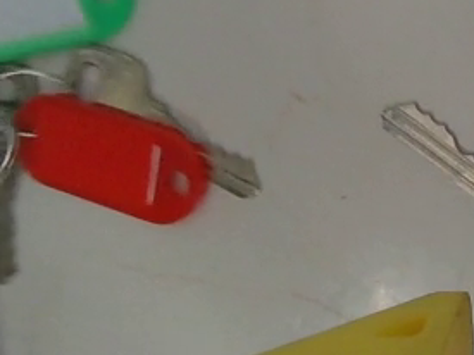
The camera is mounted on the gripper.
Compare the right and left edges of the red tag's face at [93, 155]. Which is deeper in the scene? left
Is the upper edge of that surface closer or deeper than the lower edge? closer
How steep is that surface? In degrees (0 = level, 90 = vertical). 1°
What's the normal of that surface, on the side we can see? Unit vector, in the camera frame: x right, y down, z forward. [-0.55, 0.18, -0.81]
